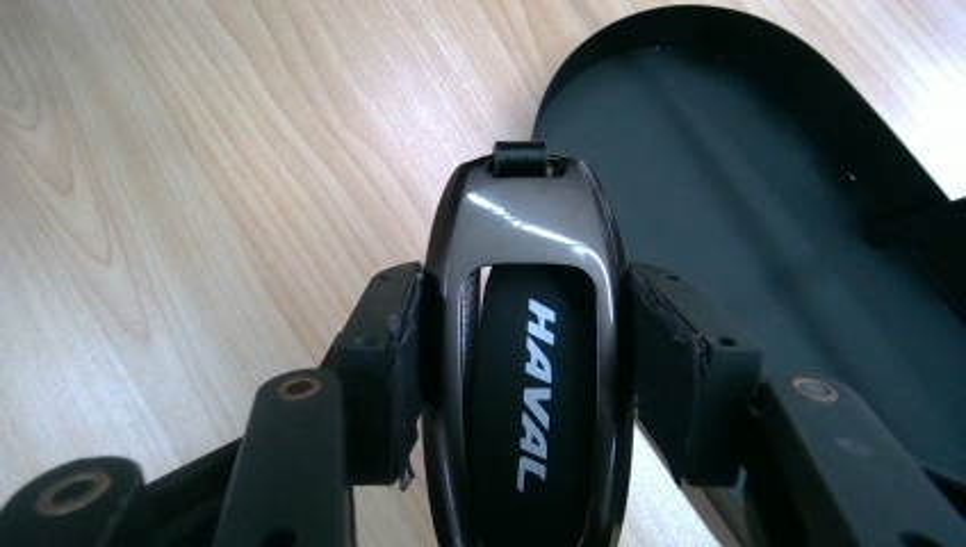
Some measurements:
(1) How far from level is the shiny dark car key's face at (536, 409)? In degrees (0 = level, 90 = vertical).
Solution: 10°
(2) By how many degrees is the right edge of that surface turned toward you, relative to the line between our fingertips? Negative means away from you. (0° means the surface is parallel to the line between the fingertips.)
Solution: 2
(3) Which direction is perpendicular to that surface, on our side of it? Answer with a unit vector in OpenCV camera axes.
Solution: x=-0.03, y=-0.03, z=-1.00
